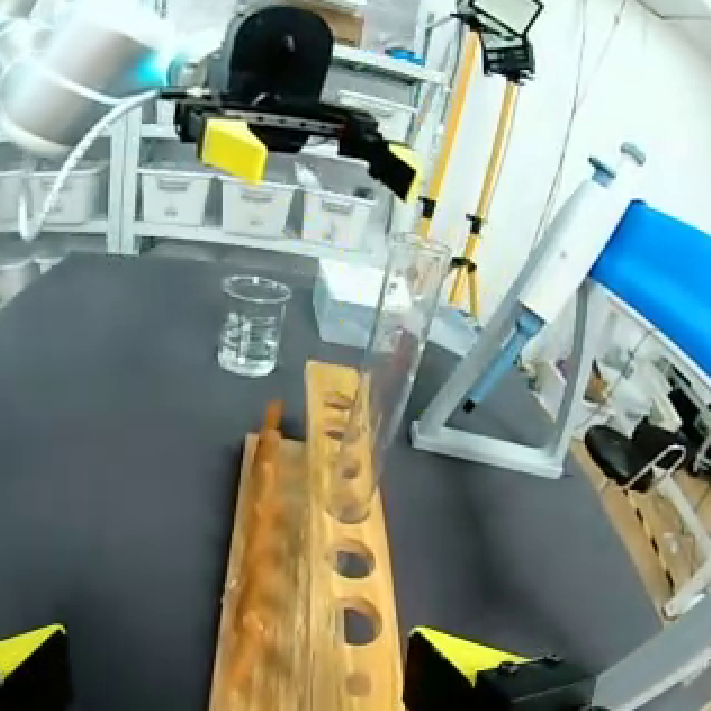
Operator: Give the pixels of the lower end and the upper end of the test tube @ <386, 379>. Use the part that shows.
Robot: <340, 520> and <424, 237>
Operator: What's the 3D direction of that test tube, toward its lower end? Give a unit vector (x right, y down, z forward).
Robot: (-0.22, 0.85, 0.47)
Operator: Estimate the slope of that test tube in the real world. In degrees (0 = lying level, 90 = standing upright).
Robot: 86°
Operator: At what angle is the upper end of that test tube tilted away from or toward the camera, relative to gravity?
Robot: 3° toward
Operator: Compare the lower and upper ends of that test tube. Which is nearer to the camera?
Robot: upper
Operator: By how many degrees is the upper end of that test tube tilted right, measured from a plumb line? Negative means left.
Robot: -1
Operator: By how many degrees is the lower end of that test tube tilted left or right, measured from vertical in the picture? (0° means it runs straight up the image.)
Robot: 17° left
